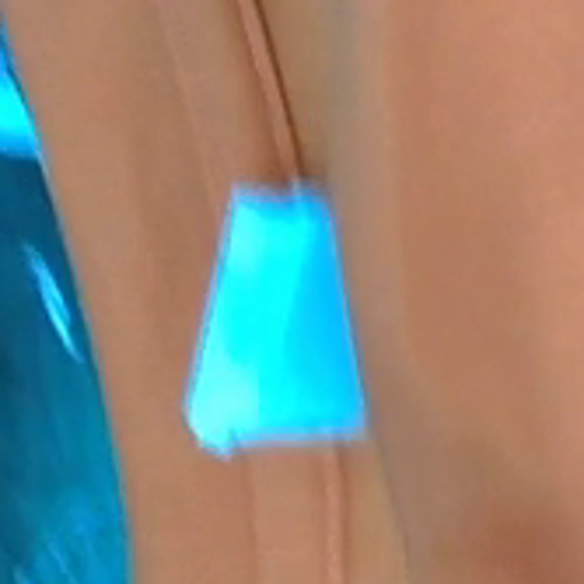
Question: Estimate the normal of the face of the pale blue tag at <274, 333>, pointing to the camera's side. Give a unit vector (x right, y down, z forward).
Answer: (-0.10, 0.07, -0.99)

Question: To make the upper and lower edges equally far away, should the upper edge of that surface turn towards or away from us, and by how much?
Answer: turn it away from us by 6 deg

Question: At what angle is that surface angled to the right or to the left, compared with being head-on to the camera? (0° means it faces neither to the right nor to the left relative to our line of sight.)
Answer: left by 7 deg

